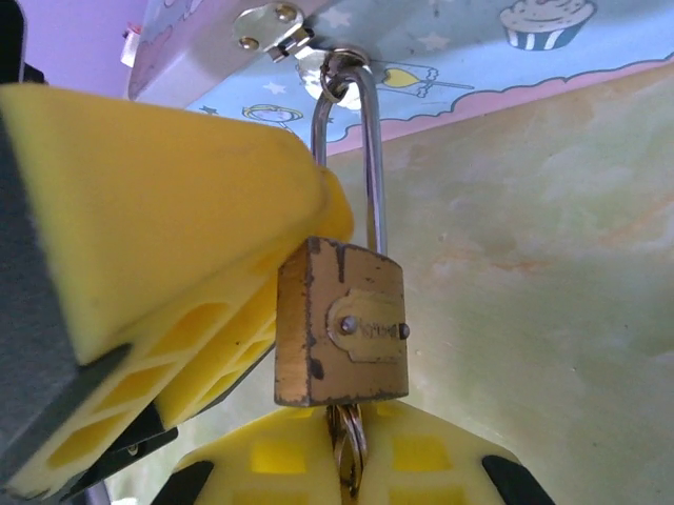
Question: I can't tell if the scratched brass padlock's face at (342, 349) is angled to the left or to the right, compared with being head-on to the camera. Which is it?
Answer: to the right

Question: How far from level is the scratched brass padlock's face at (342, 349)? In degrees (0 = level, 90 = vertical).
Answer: 88°

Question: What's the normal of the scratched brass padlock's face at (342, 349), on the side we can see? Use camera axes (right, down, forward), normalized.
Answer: (0.70, -0.13, -0.70)

